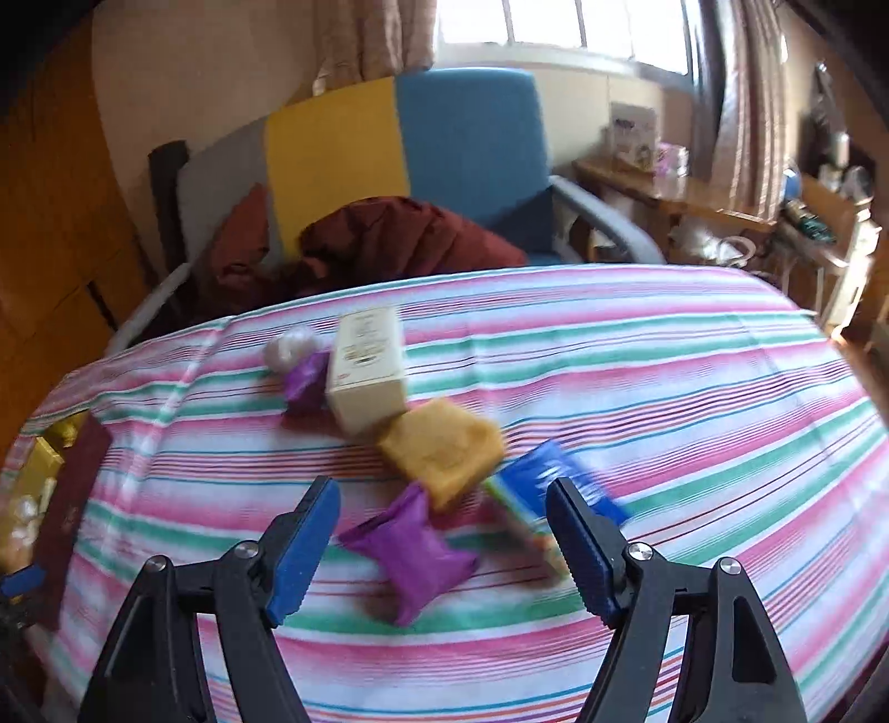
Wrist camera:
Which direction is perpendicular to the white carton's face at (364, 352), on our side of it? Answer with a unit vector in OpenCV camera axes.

[-0.10, -0.75, -0.66]

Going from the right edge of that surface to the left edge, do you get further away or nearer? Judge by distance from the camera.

Further away

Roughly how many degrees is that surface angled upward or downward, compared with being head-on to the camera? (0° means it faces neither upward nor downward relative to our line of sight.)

52° upward

